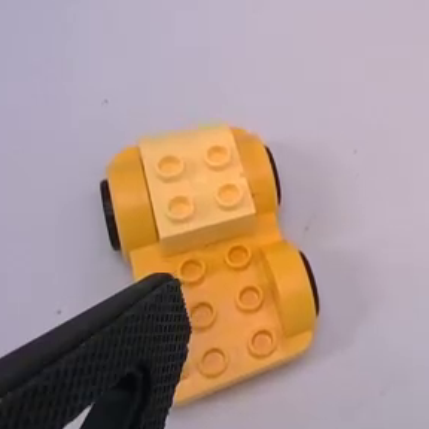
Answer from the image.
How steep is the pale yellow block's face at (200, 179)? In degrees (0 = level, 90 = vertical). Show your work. Normal (right, down, forward): (0.02, -0.34, -0.94)
Up: (0.00, -0.39, -0.92)
Result: 3 degrees
